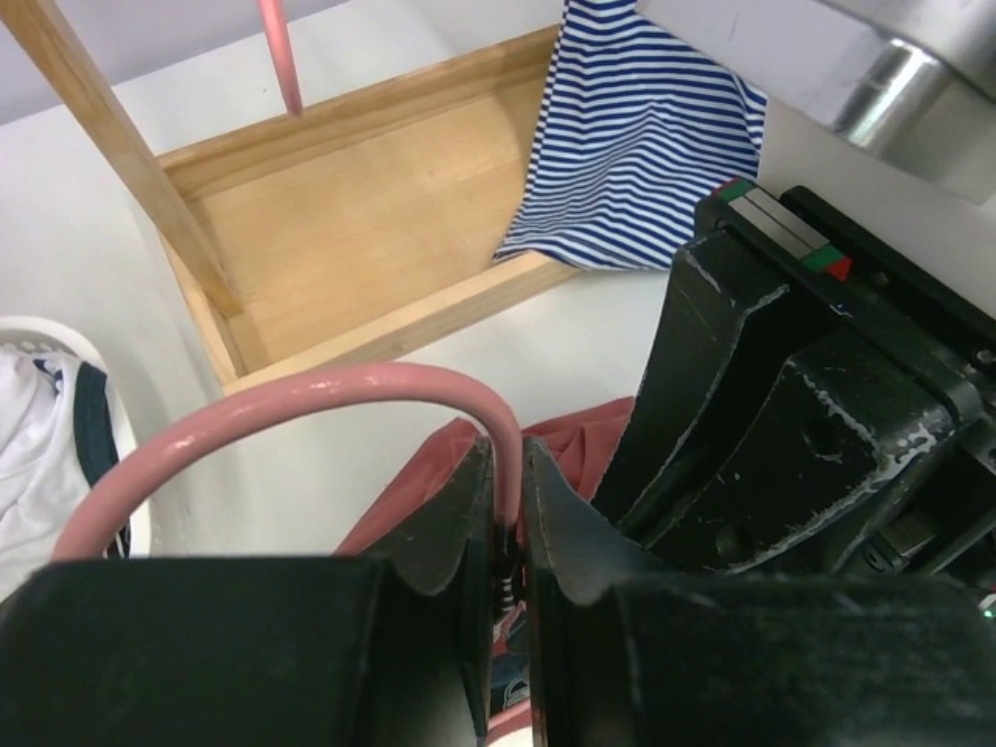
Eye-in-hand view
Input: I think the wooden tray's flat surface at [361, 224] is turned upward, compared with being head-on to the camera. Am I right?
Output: Yes
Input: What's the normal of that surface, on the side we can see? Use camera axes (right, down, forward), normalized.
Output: x=0.07, y=-0.36, z=-0.93
